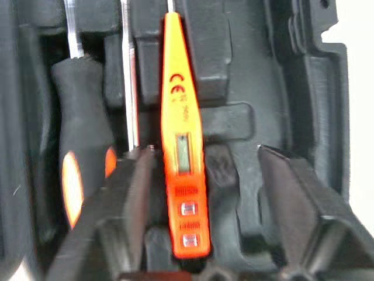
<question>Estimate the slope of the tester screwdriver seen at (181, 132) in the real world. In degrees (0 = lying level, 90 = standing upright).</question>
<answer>1°.</answer>
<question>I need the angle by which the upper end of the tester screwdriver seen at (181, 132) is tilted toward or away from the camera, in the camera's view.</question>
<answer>4° away from the camera.</answer>
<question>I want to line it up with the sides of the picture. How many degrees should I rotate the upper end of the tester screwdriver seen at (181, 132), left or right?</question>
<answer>Turn it 4° right.</answer>
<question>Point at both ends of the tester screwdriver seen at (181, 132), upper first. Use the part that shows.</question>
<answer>(172, 0) and (190, 258)</answer>
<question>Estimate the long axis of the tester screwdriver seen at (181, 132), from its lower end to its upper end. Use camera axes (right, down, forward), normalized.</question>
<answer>(-0.07, -1.00, 0.01)</answer>
